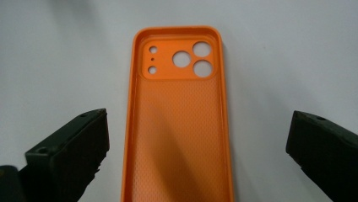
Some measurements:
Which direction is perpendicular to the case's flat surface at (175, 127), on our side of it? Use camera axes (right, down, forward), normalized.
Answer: x=-0.04, y=-0.32, z=-0.95
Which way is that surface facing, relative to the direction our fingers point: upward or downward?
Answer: upward
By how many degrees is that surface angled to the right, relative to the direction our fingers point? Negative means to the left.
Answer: -4
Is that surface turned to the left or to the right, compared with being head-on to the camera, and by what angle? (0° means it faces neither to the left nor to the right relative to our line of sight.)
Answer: 4° to the left
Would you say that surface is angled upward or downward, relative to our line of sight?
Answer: upward
